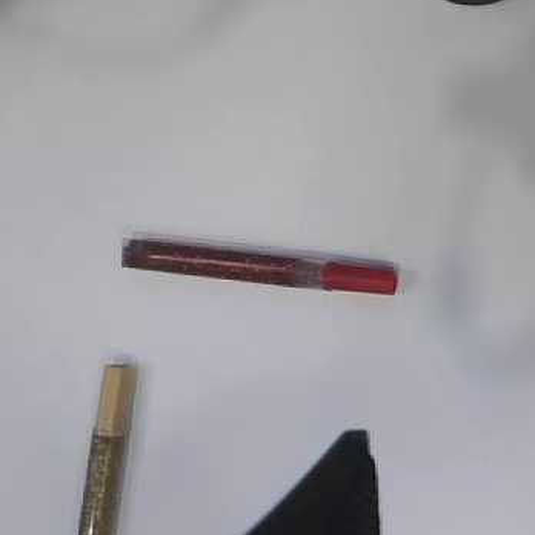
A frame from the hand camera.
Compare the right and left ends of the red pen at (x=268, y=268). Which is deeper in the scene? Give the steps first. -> Ends: right (x=397, y=282); left (x=123, y=252)
Axis, left to right (right, down, forward): [0.92, 0.10, -0.38]
Result: The left end
